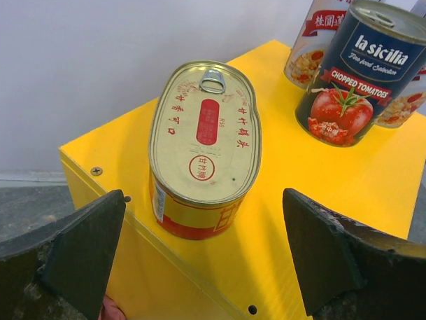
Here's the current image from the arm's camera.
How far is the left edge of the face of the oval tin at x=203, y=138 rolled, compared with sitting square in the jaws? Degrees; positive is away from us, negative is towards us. -11
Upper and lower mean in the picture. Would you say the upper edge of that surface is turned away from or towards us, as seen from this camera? Away from us
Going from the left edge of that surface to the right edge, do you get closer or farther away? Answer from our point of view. Farther away
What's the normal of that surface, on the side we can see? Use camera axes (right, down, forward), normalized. (0.20, -0.66, -0.72)
